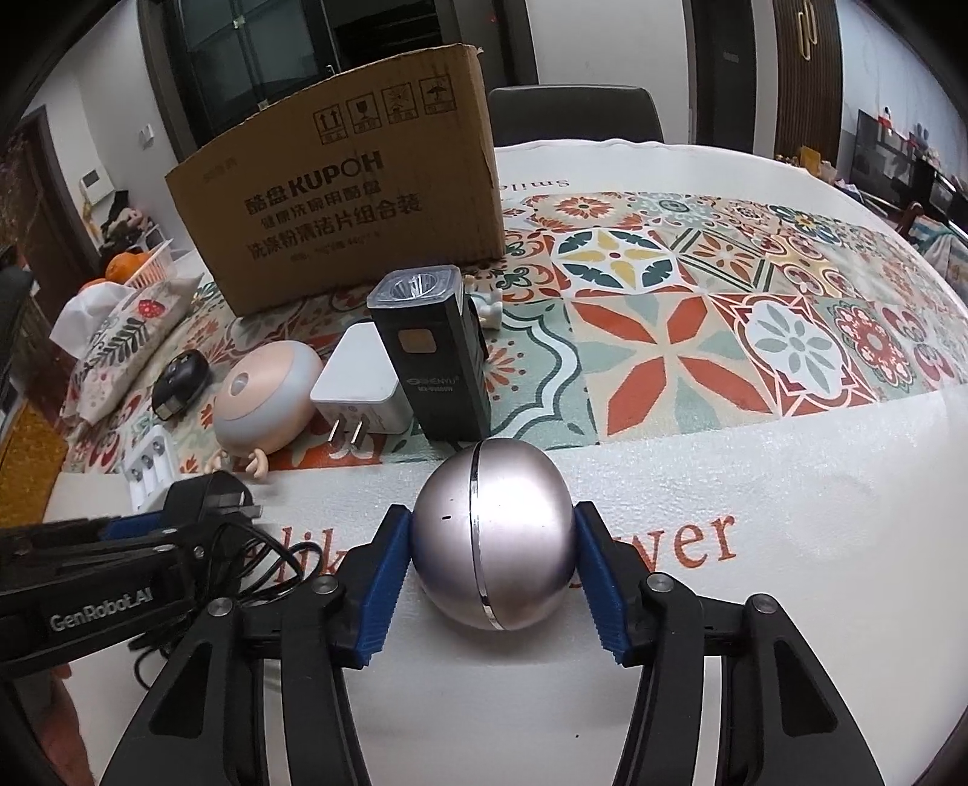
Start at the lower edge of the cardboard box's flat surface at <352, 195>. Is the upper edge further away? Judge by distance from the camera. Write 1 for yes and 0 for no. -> 0
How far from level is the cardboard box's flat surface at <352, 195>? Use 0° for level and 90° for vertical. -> 88°.
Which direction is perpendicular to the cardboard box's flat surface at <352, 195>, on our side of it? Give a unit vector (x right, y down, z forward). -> [-0.02, 0.78, -0.63]
